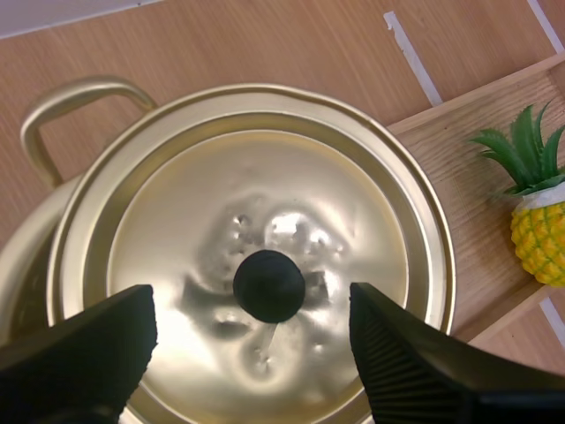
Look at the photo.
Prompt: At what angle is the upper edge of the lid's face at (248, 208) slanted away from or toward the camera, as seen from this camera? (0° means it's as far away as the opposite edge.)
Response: away by 10°

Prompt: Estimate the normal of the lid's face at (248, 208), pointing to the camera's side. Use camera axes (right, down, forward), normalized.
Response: (0.19, -0.16, -0.97)

